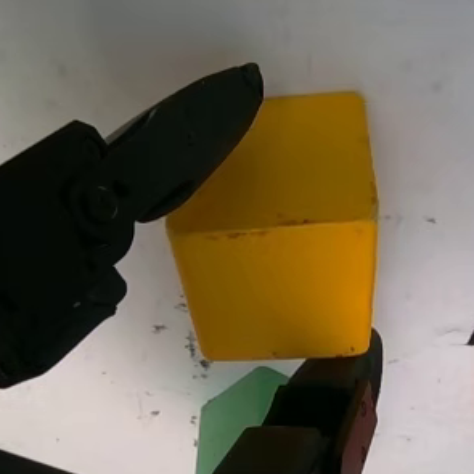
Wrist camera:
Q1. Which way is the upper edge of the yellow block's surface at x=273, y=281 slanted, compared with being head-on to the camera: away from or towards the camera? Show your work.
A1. Normal (right, down, forward): [-0.04, 0.64, -0.77]
Result: towards the camera

